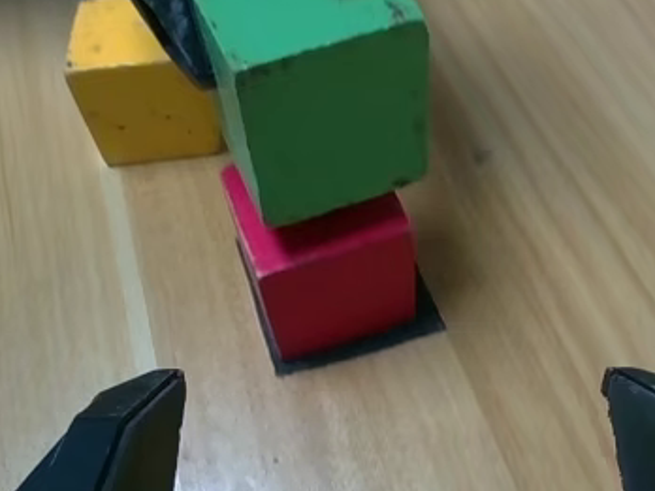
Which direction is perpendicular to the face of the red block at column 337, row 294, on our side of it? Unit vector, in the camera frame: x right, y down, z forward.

(0.30, 0.67, -0.68)

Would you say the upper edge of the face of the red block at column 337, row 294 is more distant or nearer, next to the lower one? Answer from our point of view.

Nearer

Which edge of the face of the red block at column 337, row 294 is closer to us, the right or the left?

Left

